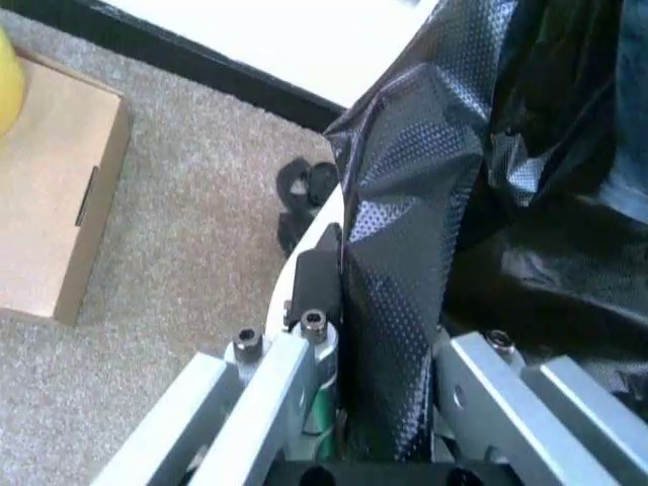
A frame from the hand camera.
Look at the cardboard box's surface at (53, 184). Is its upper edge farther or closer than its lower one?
farther
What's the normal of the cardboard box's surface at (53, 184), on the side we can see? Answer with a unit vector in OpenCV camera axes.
[0.42, -0.32, -0.85]
